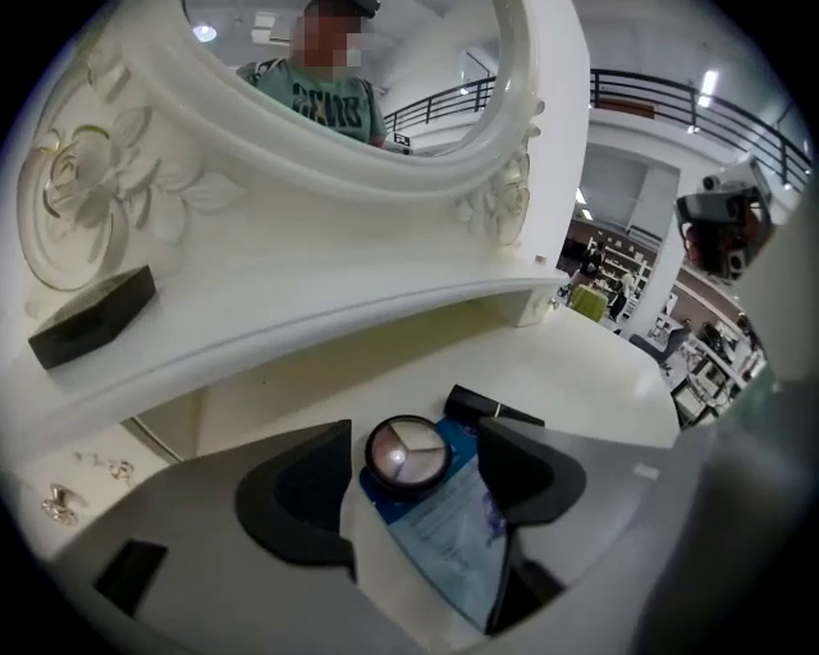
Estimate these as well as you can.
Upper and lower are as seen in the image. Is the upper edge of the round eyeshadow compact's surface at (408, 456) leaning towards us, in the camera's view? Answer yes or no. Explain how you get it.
Normal (right, down, forward): (0.11, -0.83, -0.54)
Result: No.
